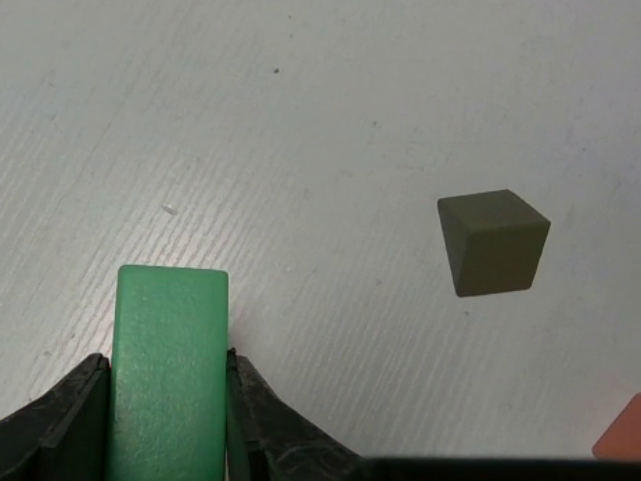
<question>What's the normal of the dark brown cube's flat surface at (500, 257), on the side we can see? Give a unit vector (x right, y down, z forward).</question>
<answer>x=0.23, y=0.47, z=-0.85</answer>
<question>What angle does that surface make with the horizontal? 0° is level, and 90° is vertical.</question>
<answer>45 degrees</answer>
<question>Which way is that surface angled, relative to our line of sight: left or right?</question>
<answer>right</answer>
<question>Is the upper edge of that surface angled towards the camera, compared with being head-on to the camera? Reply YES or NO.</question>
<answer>YES</answer>
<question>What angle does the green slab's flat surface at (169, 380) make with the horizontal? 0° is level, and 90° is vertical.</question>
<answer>10 degrees</answer>
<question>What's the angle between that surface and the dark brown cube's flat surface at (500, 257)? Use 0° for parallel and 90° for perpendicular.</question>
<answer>52 degrees</answer>
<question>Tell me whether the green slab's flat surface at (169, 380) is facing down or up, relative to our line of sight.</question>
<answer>up</answer>
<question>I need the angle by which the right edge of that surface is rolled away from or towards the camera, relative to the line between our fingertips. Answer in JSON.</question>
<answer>{"direction": "away", "degrees": 4}</answer>
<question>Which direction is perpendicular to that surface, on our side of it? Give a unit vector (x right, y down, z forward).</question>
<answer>x=0.28, y=-0.41, z=-0.87</answer>
